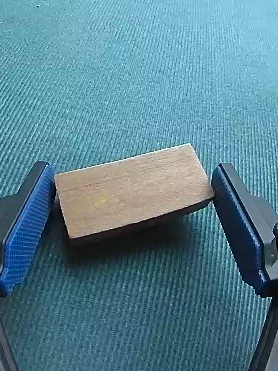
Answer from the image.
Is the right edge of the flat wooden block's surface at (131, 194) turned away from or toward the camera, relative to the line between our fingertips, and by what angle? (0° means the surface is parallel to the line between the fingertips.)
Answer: Away by 3°
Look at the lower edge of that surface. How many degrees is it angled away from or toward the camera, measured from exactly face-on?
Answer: Toward by 20°
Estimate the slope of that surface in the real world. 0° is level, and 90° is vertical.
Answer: 7°
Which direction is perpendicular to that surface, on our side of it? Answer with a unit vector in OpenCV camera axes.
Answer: [0.08, -0.38, -0.92]
